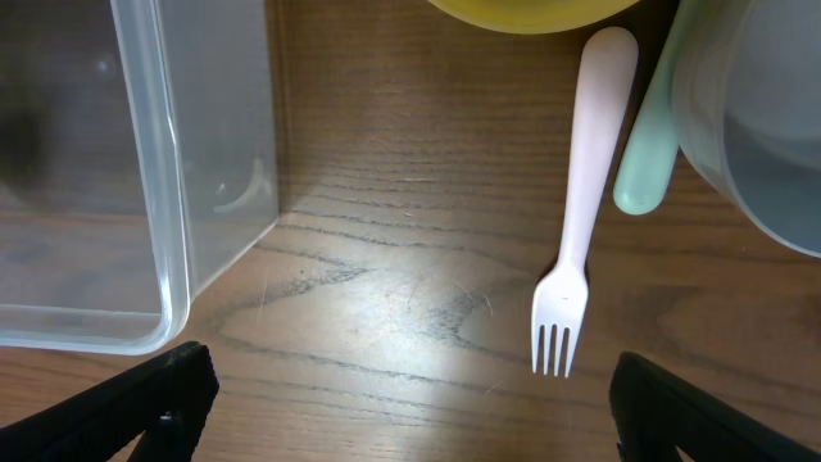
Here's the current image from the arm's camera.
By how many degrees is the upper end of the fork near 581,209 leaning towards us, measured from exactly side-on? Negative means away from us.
17
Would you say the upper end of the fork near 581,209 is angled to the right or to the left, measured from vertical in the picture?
right
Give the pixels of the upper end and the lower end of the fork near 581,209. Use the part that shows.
617,27 and 546,376
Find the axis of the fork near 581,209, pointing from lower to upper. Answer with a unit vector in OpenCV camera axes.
x=0.06, y=-0.94, z=-0.35
